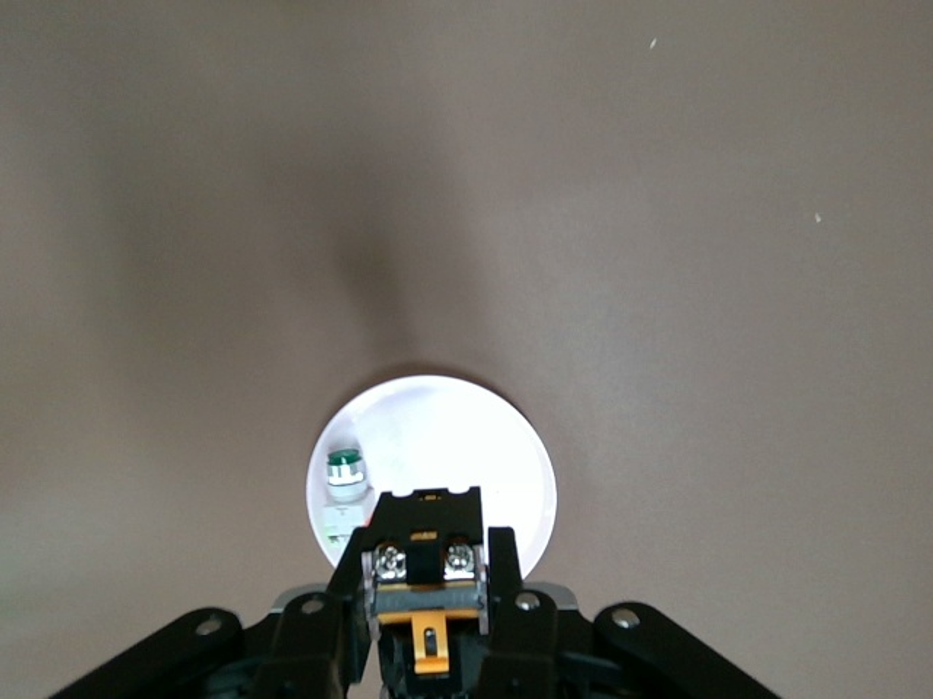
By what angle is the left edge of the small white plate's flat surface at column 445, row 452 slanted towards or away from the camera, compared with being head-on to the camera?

Away from the camera by 7°.

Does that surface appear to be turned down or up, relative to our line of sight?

Down.

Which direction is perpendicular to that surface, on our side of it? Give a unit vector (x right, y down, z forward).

[-0.08, 0.15, -0.99]

